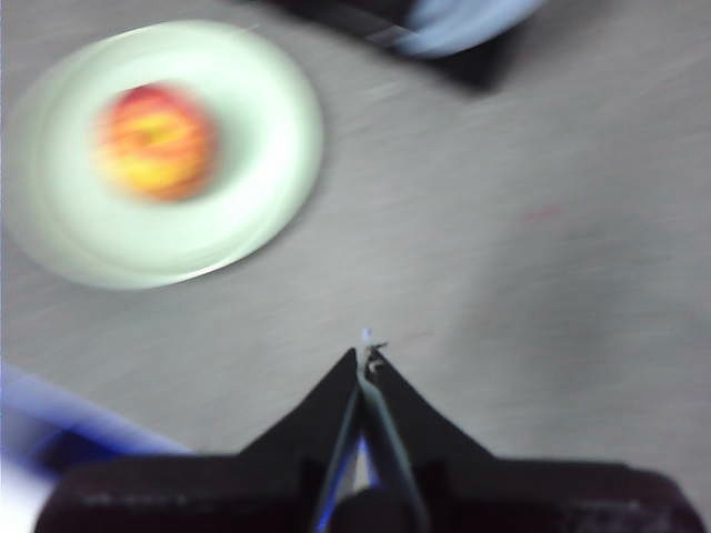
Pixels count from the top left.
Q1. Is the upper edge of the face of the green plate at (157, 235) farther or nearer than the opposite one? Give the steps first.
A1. Normal (right, down, forward): [0.07, -0.26, -0.96]
Result: Farther.

